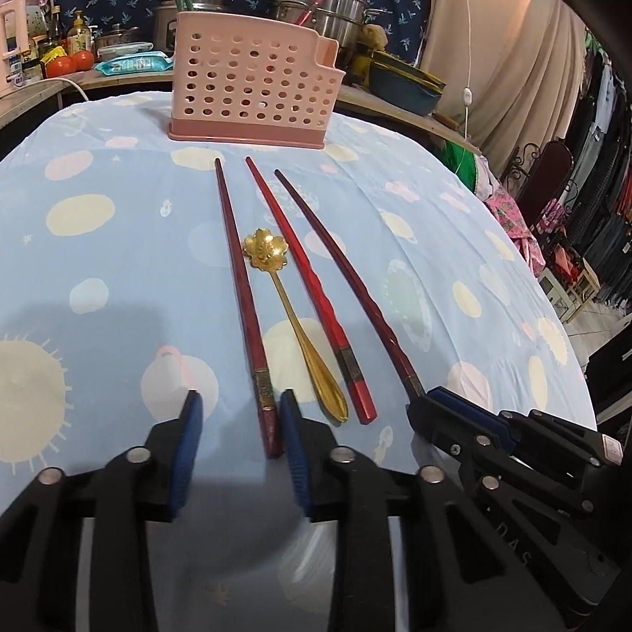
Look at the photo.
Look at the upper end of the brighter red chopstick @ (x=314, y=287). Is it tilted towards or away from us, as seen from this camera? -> away
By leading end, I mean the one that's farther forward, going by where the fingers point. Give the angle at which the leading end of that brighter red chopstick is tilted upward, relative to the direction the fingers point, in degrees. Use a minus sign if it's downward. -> 42
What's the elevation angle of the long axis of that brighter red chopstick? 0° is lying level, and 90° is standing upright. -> 0 degrees
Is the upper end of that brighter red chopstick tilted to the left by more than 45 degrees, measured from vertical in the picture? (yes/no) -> no
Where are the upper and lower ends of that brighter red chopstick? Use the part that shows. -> (x=247, y=157) and (x=369, y=422)
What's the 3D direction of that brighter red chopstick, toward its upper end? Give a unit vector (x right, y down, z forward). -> [-0.35, -0.82, 0.46]
